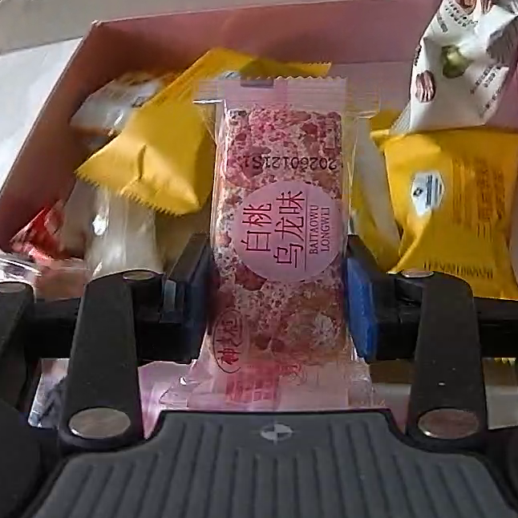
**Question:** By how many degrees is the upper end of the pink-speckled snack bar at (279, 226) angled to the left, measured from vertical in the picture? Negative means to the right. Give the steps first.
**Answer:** Ends: upper (274, 78); lower (284, 373)
Result: 2

